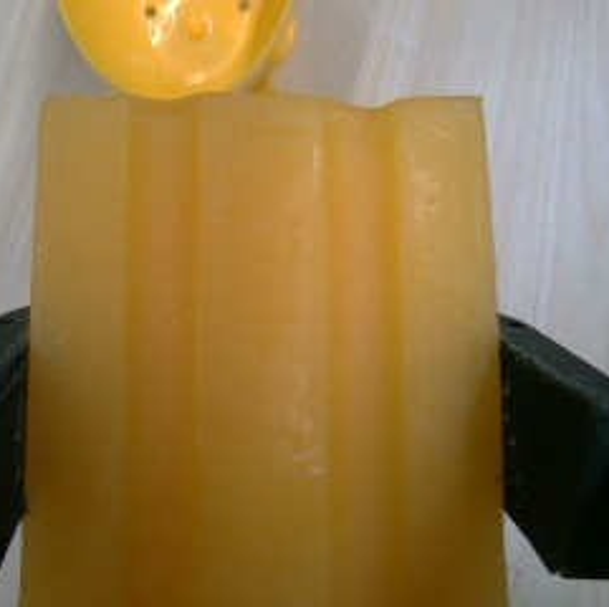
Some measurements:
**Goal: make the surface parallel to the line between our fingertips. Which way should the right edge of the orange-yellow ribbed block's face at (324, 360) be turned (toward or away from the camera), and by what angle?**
Turn it 4° toward the camera

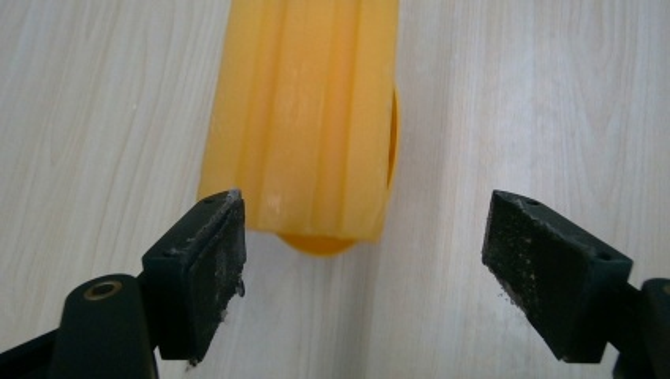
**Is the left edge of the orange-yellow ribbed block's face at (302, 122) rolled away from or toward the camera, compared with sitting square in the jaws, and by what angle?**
6° away

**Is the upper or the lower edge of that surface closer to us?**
Lower

